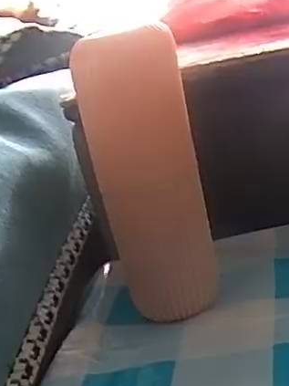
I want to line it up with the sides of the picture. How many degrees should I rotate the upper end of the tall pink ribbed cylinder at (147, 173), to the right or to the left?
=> turn it 12° right
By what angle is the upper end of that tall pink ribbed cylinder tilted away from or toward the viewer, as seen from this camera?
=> 15° toward
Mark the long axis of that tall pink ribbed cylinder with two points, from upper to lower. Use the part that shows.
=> (118, 29) and (181, 319)
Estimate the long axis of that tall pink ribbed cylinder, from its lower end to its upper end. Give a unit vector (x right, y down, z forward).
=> x=-0.24, y=-0.93, z=-0.27
